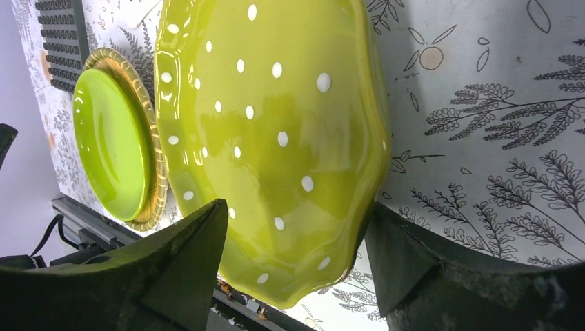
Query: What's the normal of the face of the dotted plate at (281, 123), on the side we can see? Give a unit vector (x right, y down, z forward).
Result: (-0.65, 0.14, -0.75)
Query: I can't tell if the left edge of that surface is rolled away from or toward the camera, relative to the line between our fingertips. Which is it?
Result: Away.
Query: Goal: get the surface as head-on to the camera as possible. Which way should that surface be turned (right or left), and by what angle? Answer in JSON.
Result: {"turn": "right", "degrees": 43}
